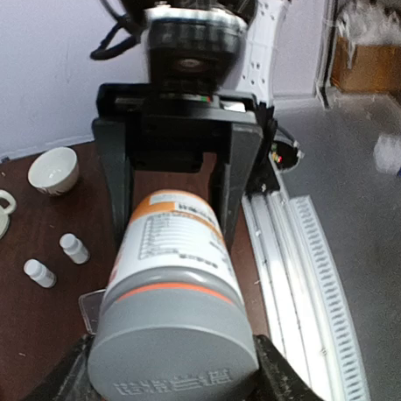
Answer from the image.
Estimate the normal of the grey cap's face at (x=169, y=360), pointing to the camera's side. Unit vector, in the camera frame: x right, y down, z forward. [0.08, 0.28, -0.96]
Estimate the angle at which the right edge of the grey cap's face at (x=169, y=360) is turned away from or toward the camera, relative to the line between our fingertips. 1 deg toward the camera
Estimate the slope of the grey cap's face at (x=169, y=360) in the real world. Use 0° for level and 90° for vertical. 54 deg
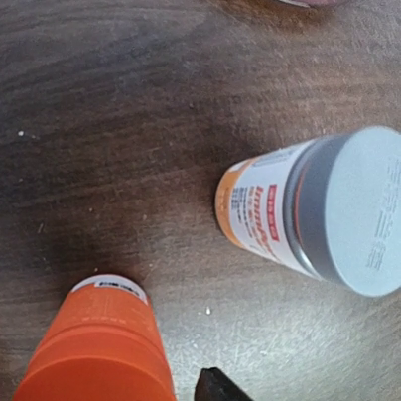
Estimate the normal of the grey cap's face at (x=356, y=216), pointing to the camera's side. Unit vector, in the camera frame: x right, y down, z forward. [0.22, 0.02, -0.98]
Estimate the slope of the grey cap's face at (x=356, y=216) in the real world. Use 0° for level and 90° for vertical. 2 deg
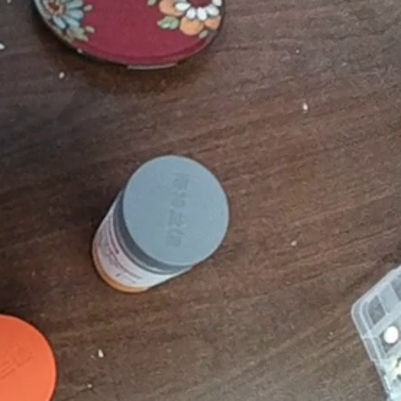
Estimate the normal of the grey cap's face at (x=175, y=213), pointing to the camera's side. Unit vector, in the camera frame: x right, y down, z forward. [0.32, -0.27, -0.91]
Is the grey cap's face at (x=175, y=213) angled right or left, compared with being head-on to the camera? right
